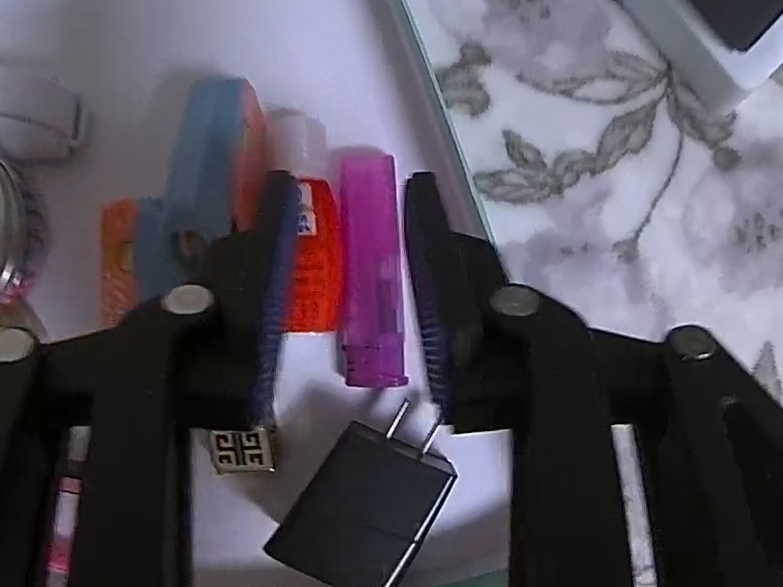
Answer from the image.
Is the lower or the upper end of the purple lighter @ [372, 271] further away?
upper
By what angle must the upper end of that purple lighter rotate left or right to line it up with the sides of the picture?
turn it right by 1 deg
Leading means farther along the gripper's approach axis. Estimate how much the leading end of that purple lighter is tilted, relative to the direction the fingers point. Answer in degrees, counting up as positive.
42
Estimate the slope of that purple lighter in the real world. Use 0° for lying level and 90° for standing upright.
5 deg
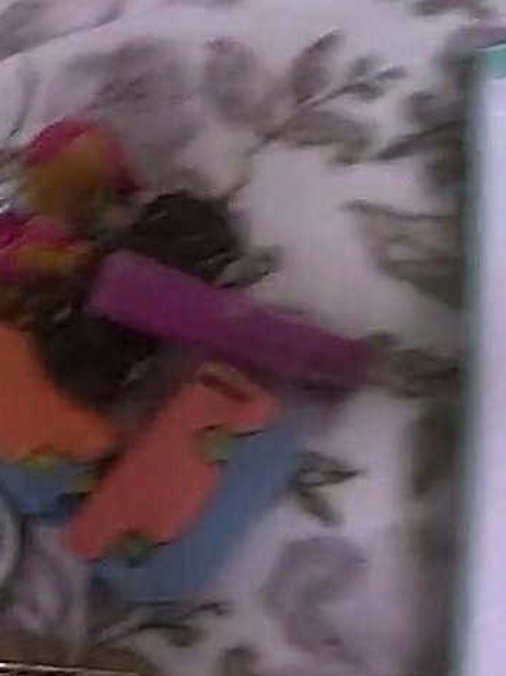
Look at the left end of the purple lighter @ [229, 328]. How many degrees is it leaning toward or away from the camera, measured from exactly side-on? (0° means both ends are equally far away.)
away by 1 deg
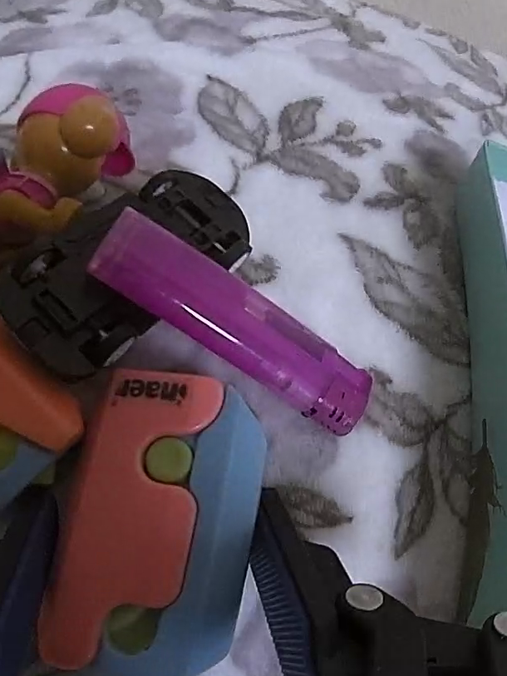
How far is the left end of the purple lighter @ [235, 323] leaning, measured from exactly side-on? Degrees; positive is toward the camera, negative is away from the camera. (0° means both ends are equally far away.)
16
